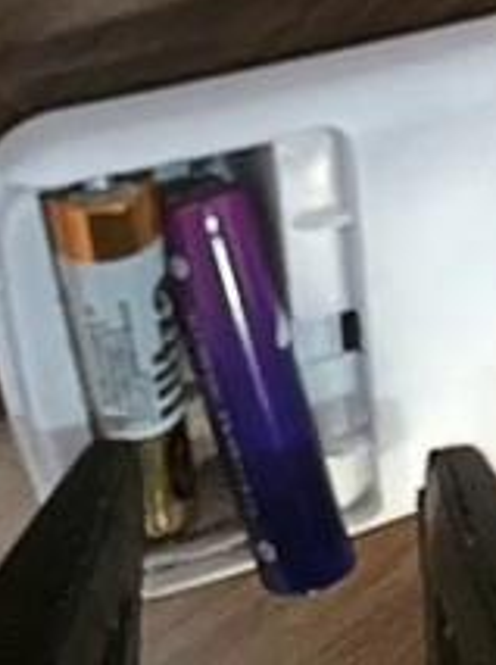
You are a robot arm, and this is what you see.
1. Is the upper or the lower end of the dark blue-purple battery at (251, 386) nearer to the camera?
Upper
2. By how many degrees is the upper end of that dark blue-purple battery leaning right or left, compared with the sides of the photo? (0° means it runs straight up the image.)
16° left
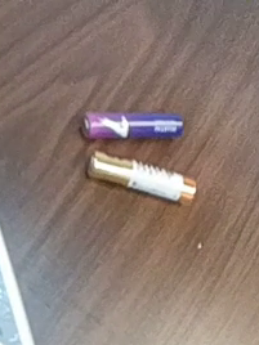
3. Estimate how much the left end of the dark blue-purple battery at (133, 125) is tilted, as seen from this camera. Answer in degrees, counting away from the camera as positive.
-27
